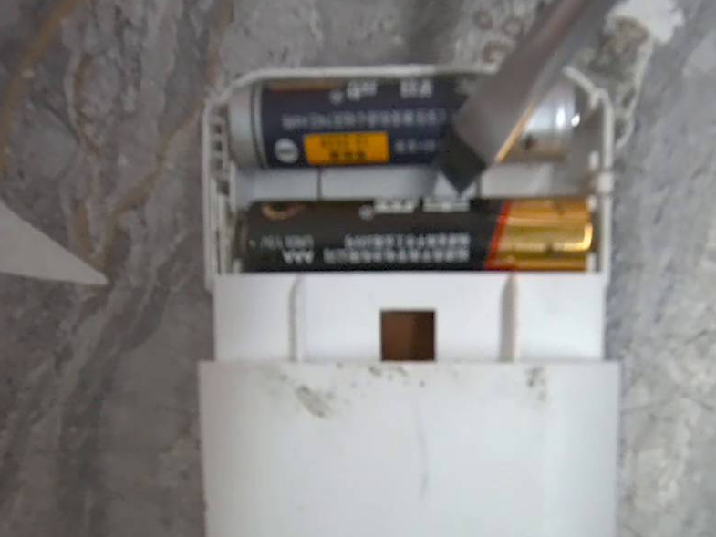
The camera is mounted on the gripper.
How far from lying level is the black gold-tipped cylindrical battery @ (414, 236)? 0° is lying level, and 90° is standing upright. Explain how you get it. Ends: right (594, 236); left (236, 237)
Axis, left to right (right, down, forward): (1.00, -0.01, -0.10)
Up: (-0.09, -0.10, -0.99)
Result: 0°
